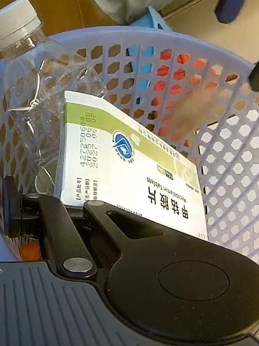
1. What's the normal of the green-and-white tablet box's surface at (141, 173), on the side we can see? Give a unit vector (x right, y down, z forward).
(0.73, -0.29, -0.62)
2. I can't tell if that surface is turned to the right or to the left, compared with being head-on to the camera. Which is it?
right
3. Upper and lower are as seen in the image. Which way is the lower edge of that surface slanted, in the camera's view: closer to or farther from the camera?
closer
